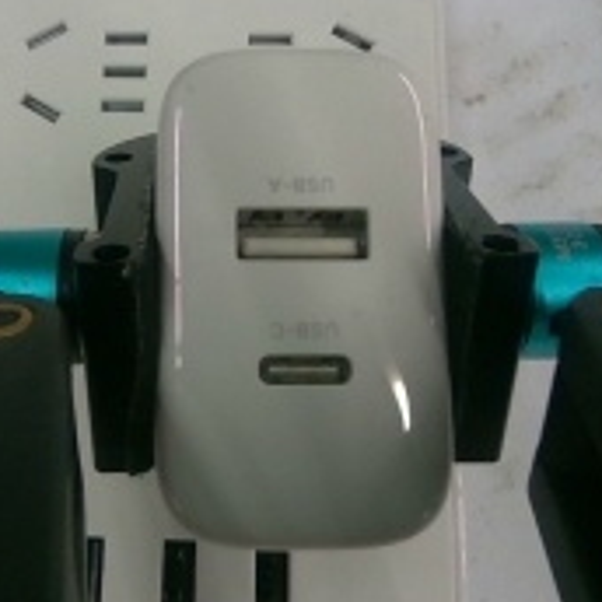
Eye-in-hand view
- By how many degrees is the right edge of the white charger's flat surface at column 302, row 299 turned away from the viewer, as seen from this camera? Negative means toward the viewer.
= 6
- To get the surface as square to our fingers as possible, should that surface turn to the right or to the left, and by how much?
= turn it 1° to the right
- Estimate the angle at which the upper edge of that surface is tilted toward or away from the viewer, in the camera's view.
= 6° away from the viewer
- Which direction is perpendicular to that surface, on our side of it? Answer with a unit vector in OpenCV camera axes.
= (0.11, -0.11, -0.99)
